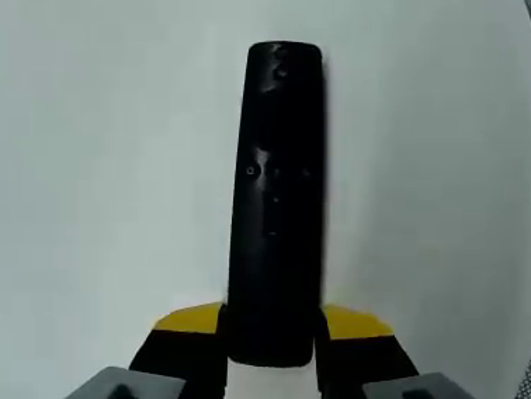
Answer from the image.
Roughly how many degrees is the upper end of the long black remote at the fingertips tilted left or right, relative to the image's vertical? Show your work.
Ends: upper x=290, y=42; lower x=264, y=366
Result: 4 degrees right

